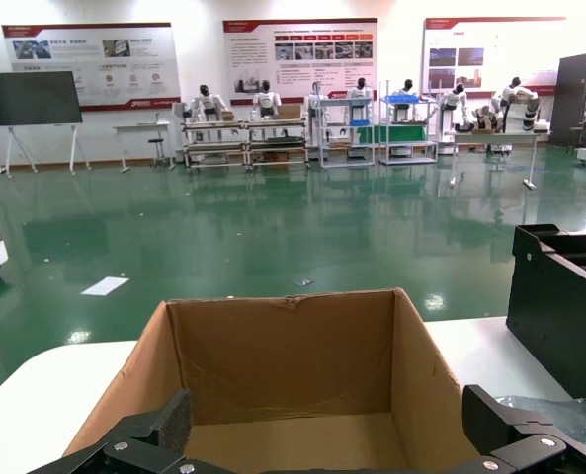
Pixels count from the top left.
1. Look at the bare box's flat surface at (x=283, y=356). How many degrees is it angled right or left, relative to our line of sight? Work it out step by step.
Normal (right, down, forward): x=0.00, y=0.32, z=-0.95
Result: Left by 2 degrees.
